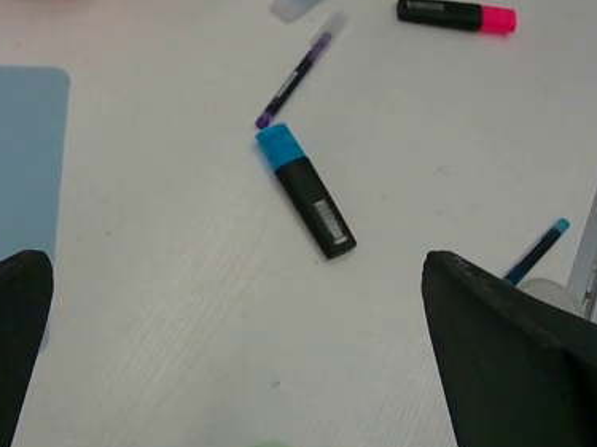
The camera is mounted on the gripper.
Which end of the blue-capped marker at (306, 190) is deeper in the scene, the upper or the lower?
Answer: the upper end
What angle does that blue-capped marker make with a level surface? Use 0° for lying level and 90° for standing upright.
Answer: 3 deg
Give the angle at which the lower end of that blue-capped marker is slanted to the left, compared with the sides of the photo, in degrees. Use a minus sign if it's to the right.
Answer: -30
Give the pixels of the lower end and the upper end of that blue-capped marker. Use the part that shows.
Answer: (343, 253) and (269, 126)
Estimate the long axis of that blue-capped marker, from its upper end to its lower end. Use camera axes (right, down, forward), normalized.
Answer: (0.47, 0.84, -0.26)
